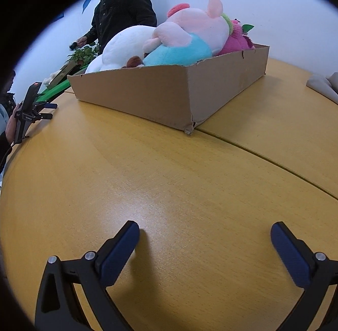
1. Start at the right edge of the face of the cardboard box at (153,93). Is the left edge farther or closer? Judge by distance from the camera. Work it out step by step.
Normal (right, down, forward): [-0.60, 0.69, -0.41]
Result: Farther.
